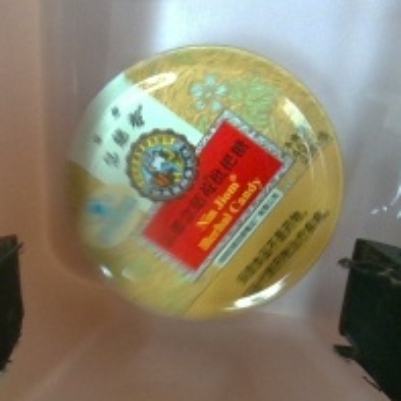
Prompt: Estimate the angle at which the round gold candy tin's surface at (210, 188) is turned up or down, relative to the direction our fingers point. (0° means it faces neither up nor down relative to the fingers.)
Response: 4° down

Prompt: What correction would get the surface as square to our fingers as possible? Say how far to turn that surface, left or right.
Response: turn it 11° right

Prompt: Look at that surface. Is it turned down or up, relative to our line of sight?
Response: down

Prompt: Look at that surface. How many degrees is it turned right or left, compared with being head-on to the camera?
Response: 2° left

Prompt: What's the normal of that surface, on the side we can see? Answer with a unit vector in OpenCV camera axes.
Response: x=-0.05, y=0.26, z=-0.96

